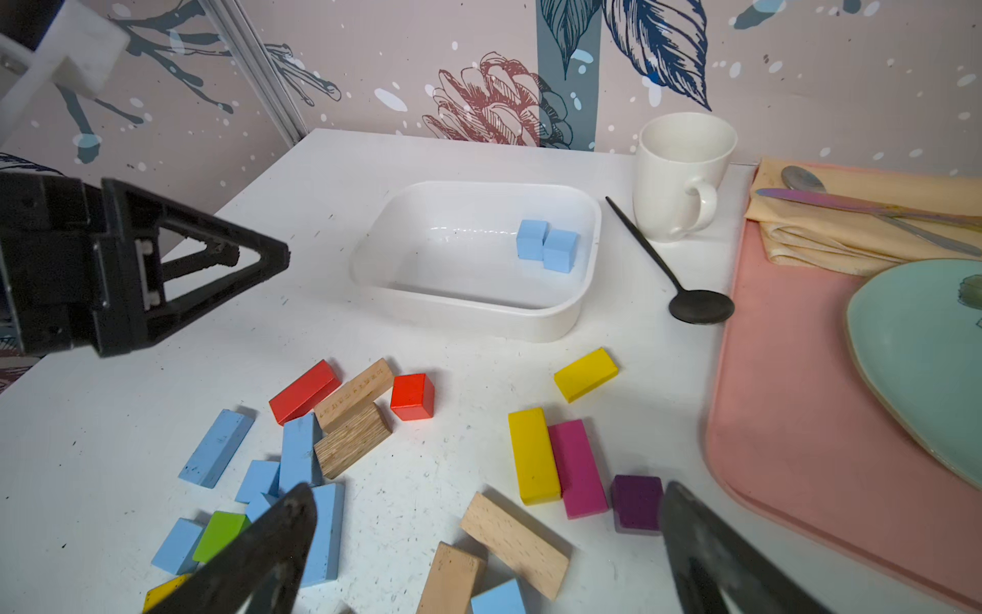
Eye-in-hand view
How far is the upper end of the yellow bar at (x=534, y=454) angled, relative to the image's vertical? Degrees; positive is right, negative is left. -9
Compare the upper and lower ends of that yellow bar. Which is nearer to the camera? lower
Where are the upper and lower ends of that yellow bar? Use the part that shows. (x=527, y=409) and (x=541, y=503)
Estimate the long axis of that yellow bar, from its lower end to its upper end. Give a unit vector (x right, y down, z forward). (-0.10, -0.78, 0.62)
